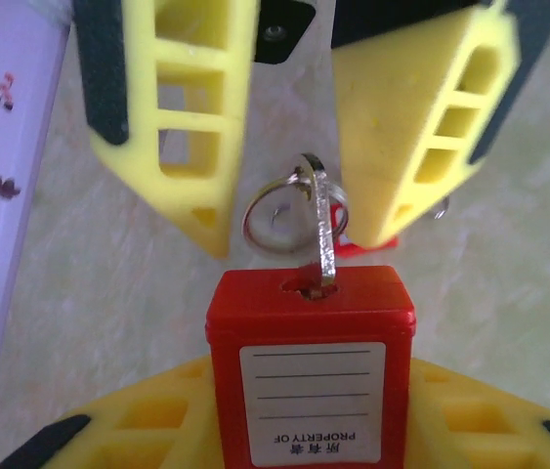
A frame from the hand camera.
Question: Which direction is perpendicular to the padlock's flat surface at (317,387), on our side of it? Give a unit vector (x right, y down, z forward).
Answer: x=-0.07, y=0.28, z=-0.96

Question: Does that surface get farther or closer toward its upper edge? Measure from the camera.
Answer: closer

